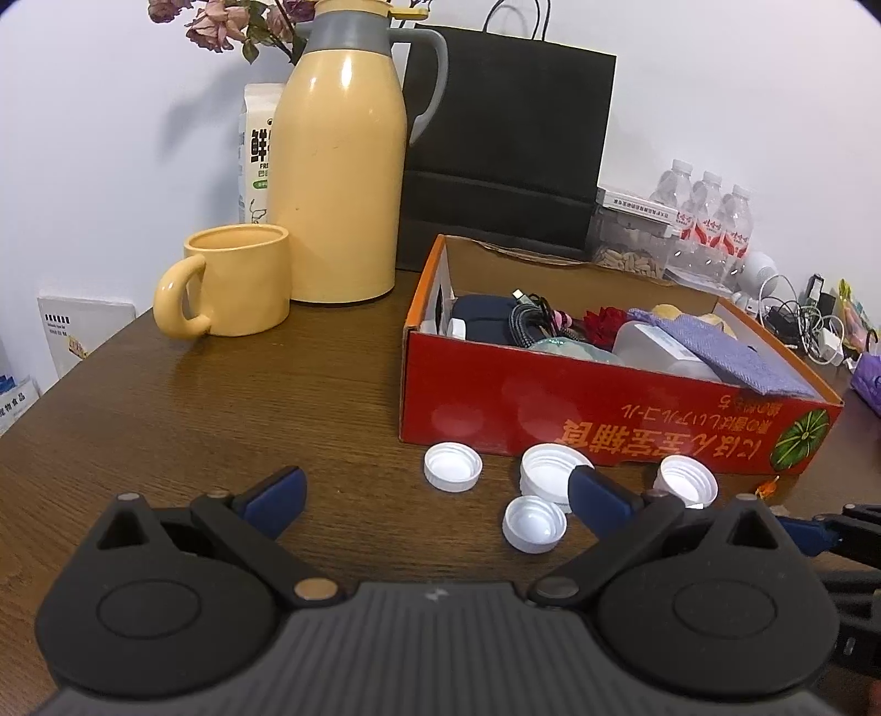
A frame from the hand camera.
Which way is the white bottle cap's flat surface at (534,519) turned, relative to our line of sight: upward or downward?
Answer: Upward
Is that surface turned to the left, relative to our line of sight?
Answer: No
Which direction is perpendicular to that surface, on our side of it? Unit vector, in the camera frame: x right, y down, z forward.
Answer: [0.13, -0.81, -0.57]
